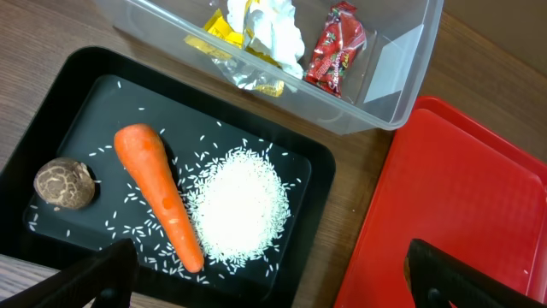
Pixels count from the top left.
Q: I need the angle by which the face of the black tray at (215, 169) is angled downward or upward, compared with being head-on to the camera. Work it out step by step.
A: Normal (right, down, forward): x=0.25, y=-0.11, z=-0.96
Result: Upward by 3 degrees.
